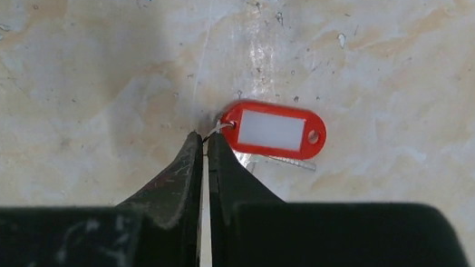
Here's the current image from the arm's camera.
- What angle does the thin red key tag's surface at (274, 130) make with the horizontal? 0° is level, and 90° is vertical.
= 1 deg
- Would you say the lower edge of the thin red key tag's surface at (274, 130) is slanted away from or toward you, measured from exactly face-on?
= Away
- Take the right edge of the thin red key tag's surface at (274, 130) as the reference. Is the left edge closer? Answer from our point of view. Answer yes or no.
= Yes
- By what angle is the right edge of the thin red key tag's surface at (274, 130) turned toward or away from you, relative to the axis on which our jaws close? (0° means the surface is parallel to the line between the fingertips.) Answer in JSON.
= {"direction": "away", "degrees": 9}
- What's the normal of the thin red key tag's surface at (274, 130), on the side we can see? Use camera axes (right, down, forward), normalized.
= [0.22, 0.41, -0.89]
